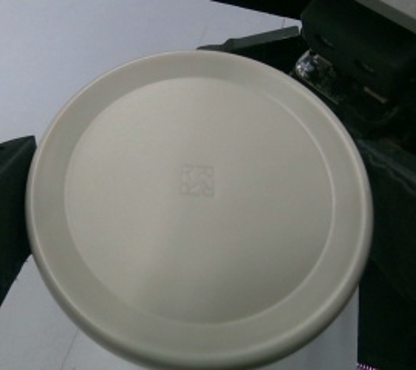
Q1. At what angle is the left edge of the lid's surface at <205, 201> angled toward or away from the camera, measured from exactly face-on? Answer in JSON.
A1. {"direction": "toward", "degrees": 5}

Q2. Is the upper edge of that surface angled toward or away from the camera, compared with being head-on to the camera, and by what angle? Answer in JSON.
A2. {"direction": "away", "degrees": 17}

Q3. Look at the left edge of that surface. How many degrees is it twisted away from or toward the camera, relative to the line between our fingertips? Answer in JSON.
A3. {"direction": "away", "degrees": 1}

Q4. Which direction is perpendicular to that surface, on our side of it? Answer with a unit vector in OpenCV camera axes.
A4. (0.08, -0.34, -0.94)

